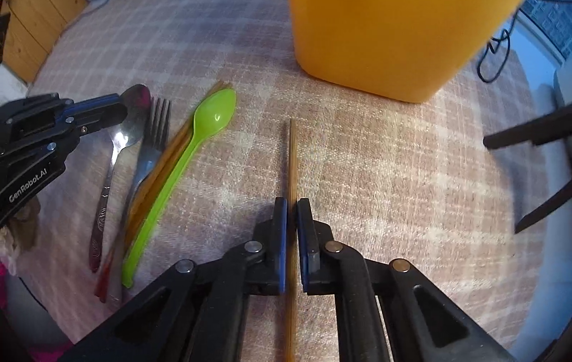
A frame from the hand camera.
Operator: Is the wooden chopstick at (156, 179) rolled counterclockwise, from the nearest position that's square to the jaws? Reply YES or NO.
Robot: NO
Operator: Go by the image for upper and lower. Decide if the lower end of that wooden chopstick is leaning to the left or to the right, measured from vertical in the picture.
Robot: left
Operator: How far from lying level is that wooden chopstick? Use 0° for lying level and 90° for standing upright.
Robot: 0 degrees
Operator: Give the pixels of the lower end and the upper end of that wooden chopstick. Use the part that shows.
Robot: (122, 248) and (199, 113)
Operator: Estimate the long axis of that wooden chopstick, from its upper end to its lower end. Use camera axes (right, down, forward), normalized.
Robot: [-0.50, 0.86, -0.12]
